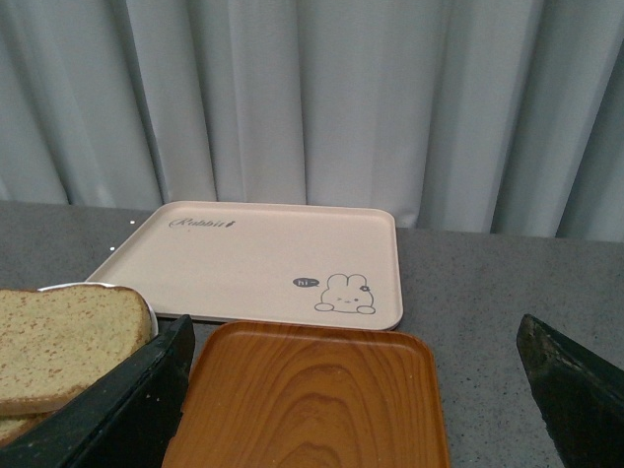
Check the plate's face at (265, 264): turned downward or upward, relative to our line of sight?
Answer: upward
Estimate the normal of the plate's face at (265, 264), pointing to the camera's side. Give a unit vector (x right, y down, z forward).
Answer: x=-0.02, y=-0.85, z=-0.53
